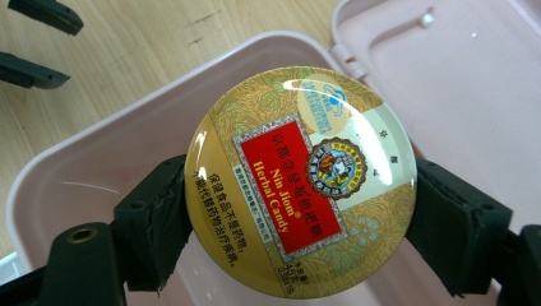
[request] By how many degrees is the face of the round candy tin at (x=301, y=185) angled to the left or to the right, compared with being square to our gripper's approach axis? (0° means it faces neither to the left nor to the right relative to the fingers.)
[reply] 1 degree to the left
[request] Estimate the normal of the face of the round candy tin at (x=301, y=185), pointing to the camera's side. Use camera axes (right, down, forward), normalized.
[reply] (-0.02, 0.02, -1.00)
